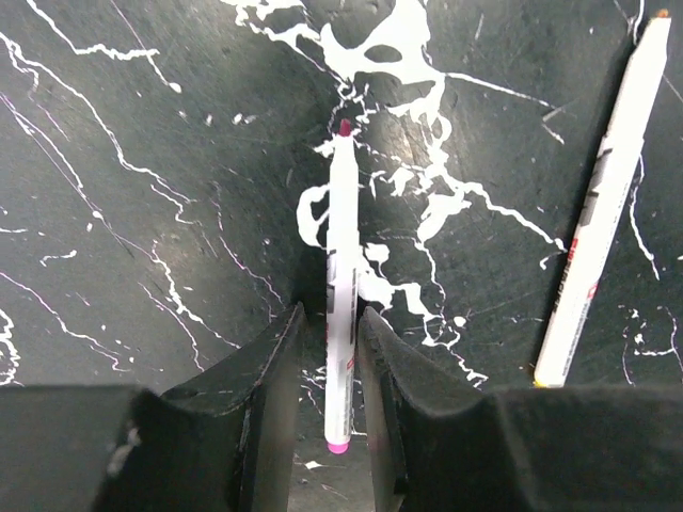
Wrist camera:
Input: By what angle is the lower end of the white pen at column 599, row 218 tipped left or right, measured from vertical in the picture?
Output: 18° left
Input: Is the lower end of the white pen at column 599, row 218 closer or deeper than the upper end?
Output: deeper
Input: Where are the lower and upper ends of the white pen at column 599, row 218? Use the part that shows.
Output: column 545, row 389 and column 666, row 10
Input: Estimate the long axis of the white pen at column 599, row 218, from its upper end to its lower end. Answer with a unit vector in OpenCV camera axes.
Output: x=-0.01, y=0.89, z=0.45
